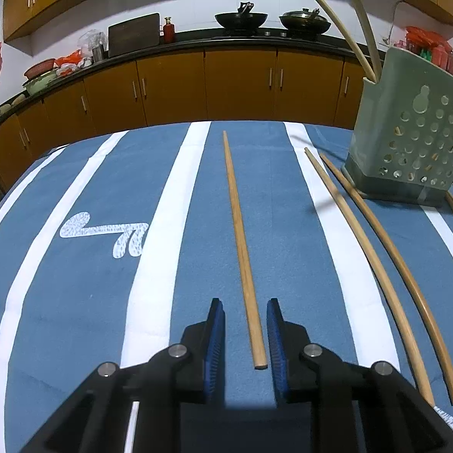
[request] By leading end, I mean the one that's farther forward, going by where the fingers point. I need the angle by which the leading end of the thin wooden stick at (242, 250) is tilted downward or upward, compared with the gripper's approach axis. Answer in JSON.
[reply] {"direction": "up", "degrees": 36}
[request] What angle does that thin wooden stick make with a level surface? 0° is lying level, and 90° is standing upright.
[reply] 1 degree
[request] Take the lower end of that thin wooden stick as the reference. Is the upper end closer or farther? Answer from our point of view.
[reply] farther
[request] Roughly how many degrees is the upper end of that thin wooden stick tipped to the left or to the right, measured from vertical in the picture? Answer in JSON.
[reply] {"direction": "left", "degrees": 9}
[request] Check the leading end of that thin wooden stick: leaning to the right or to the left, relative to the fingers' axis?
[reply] left
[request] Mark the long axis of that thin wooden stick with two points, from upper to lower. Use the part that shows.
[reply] (224, 130) and (261, 369)
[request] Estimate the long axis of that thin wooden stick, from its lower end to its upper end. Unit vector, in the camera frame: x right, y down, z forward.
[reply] x=-0.08, y=-0.71, z=0.70
